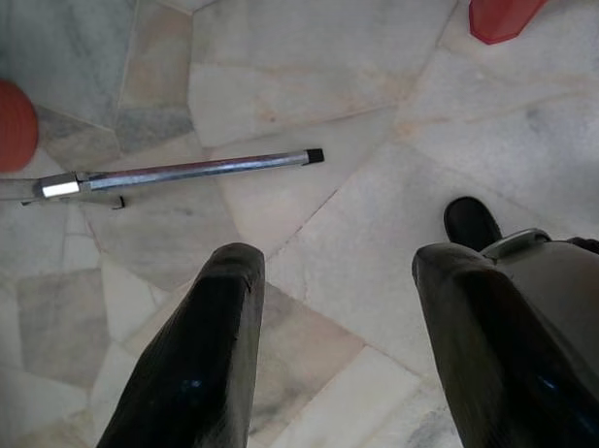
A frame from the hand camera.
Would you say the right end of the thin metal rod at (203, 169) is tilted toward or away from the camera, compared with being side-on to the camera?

away from the camera

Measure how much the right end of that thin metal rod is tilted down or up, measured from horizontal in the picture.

up by 7°

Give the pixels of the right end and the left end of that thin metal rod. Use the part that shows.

(310, 156) and (81, 184)

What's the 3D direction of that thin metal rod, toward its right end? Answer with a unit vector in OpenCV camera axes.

(0.81, -0.20, 0.55)

